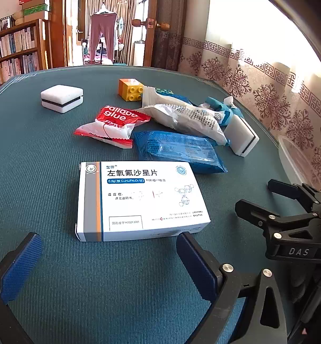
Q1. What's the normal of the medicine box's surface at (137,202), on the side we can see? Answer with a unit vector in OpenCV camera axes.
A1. [0.28, -0.64, -0.72]

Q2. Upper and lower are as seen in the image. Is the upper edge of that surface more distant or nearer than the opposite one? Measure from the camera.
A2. More distant

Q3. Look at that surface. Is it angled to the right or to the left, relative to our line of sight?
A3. Right

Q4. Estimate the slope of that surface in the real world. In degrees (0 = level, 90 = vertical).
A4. 1 degree

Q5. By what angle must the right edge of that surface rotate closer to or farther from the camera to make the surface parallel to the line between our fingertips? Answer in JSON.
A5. {"turn": "closer", "degrees": 2}

